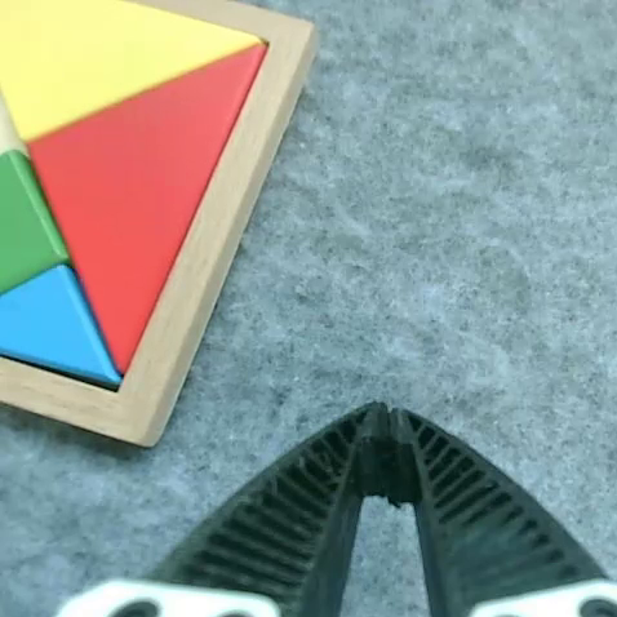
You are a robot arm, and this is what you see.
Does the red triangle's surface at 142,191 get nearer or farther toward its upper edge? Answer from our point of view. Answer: Farther.
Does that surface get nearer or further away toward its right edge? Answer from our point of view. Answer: Nearer.
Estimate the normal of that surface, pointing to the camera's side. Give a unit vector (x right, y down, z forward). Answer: [-0.14, -0.23, -0.96]
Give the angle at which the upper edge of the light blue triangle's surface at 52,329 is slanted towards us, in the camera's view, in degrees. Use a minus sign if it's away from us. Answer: -13
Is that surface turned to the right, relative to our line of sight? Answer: No.
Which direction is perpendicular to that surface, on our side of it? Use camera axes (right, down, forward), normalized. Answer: [-0.17, -0.22, -0.96]
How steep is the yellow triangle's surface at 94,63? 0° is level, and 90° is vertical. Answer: 1°.
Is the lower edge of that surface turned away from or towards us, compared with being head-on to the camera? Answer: Towards us.
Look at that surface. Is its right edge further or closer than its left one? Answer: Closer.
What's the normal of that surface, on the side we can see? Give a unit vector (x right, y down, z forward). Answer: [-0.15, -0.24, -0.96]
